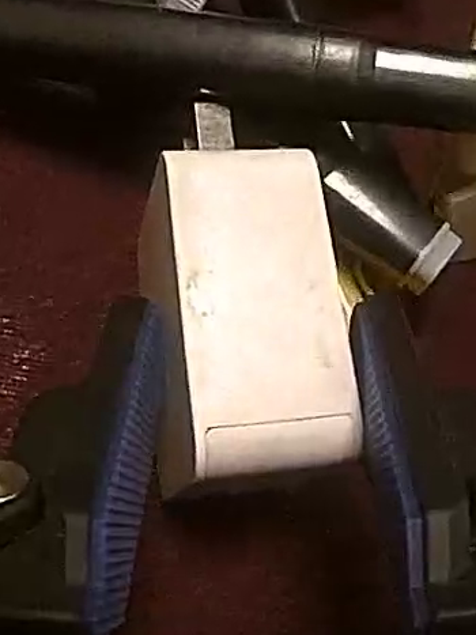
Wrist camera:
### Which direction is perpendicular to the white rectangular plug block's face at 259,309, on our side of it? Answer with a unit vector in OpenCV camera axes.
[0.16, -0.27, -0.95]

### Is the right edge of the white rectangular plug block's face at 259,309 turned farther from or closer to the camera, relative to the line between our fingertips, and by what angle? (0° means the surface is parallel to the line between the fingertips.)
Farther from the camera by 9°

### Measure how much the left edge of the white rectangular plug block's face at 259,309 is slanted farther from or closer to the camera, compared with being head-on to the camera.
Closer to the camera by 11°

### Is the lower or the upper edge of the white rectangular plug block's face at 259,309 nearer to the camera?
The lower edge

